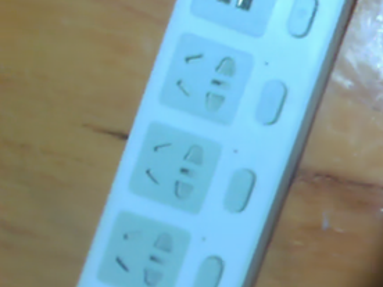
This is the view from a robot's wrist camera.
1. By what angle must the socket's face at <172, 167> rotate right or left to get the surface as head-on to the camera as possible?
Turn it 21° right.
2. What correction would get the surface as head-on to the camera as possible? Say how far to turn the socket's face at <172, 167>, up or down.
Turn it 5° up.
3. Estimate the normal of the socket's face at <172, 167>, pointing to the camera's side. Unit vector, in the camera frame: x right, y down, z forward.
x=-0.33, y=0.05, z=-0.94
